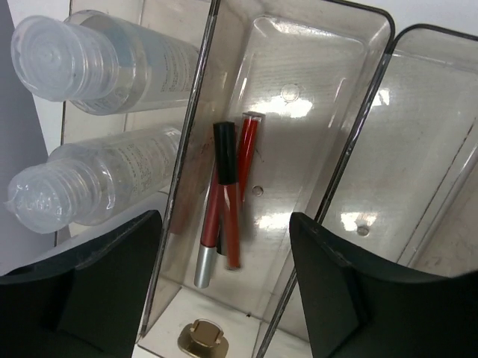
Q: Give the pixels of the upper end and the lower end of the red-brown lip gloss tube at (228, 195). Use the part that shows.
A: (223, 122) and (234, 269)
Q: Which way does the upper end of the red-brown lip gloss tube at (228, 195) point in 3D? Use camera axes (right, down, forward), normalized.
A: x=-0.06, y=-0.95, z=-0.30
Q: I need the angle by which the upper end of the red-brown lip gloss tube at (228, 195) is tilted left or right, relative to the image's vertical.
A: left by 5°
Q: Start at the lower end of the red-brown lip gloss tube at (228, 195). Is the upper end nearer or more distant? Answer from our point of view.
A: nearer
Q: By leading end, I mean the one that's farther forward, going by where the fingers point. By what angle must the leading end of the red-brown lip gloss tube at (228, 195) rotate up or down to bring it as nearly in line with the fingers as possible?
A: turn it down by 58°
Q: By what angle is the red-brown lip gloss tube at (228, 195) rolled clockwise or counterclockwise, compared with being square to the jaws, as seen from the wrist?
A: counterclockwise by 5°
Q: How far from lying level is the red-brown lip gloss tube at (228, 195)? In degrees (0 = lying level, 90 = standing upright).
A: 3°
